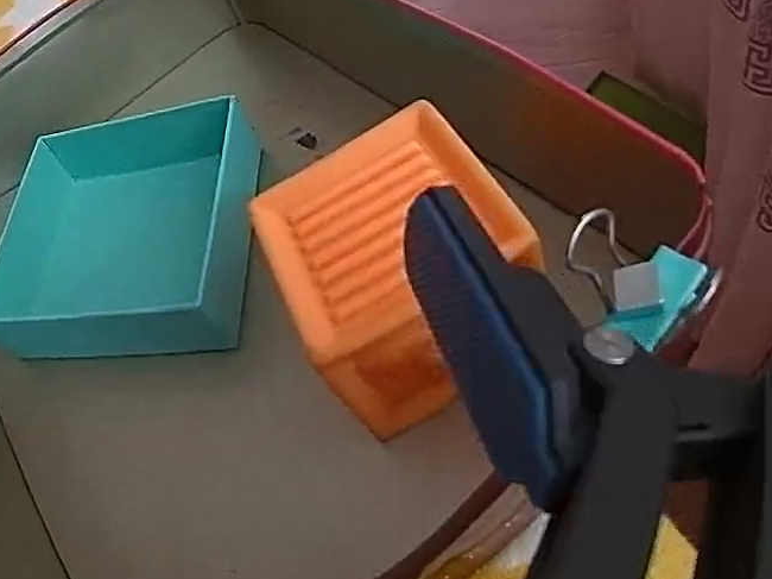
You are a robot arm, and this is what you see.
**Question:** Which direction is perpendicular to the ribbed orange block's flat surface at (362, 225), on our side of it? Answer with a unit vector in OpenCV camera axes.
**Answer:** [-0.26, -0.49, -0.83]

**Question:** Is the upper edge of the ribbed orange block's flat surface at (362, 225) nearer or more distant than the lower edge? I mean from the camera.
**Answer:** More distant.

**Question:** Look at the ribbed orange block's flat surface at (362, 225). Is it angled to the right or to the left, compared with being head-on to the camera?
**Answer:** Left.

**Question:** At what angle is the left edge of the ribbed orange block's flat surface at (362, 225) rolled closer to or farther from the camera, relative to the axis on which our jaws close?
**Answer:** Farther by 27 degrees.

